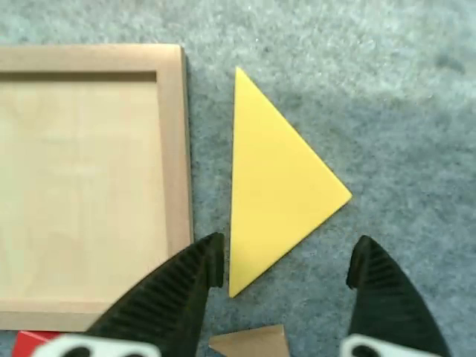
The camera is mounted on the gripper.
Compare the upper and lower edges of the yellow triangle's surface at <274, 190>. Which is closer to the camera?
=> Upper.
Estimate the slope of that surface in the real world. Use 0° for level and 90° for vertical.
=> 2 deg.
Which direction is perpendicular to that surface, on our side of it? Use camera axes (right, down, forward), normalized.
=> [-0.08, 0.18, -0.98]
